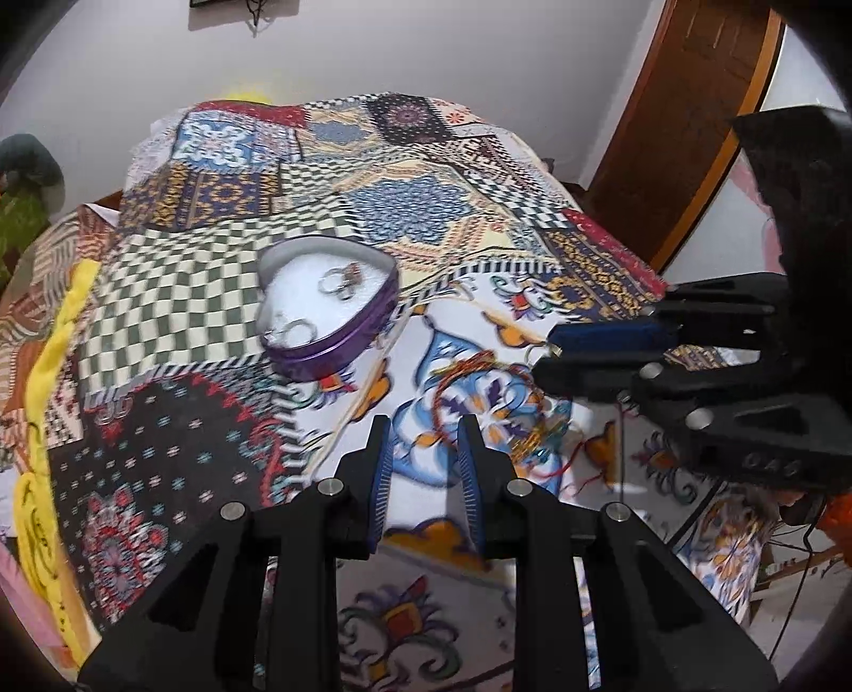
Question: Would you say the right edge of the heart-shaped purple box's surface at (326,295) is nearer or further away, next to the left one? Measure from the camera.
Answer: Nearer

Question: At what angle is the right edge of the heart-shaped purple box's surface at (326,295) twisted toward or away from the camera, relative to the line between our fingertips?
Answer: Toward by 5 deg

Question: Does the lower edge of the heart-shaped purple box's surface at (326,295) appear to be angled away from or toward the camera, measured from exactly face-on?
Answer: Toward

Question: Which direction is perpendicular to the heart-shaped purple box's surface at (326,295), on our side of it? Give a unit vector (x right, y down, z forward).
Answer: x=-0.07, y=-0.52, z=-0.85

